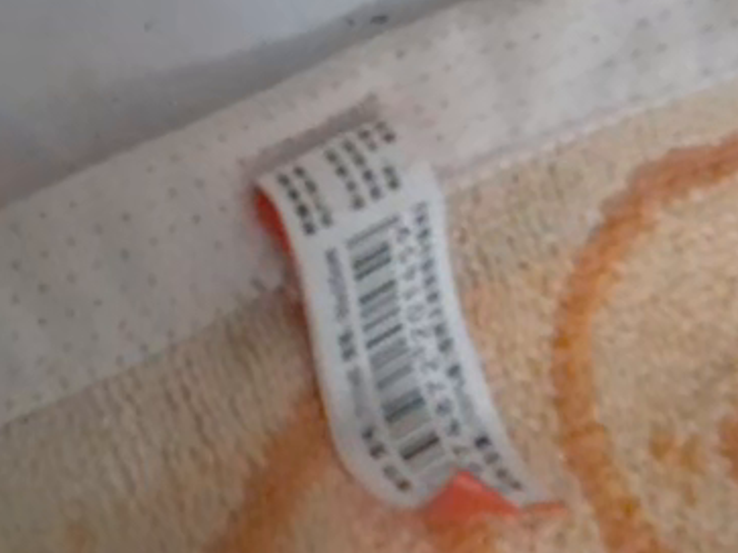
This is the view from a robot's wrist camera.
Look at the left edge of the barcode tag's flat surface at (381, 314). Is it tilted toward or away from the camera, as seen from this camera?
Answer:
Toward the camera
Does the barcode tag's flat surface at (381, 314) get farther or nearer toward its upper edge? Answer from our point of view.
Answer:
Nearer
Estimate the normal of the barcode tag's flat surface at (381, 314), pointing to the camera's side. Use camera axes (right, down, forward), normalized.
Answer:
x=0.44, y=0.16, z=-0.88
